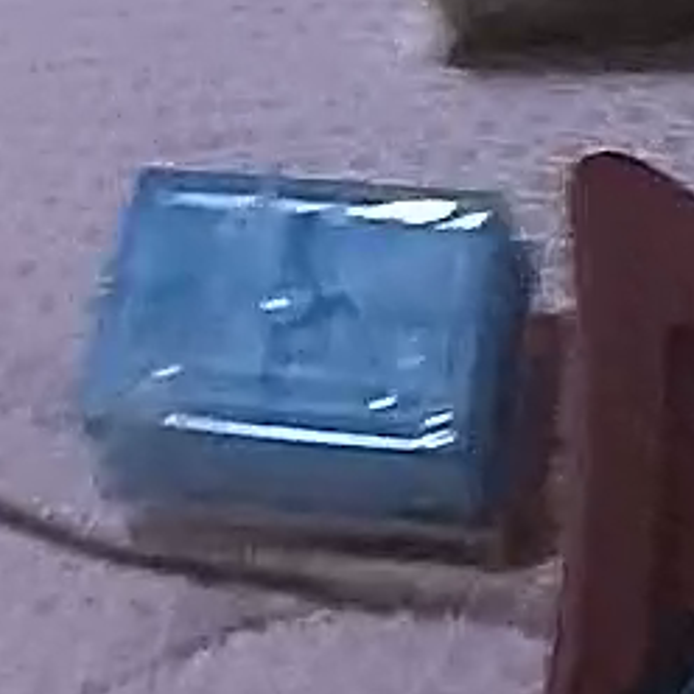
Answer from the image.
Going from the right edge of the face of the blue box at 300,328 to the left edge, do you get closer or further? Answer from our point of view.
Further
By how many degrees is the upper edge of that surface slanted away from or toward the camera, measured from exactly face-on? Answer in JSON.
{"direction": "away", "degrees": 27}
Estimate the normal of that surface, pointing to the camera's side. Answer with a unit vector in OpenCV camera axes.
(-0.24, -0.42, -0.87)
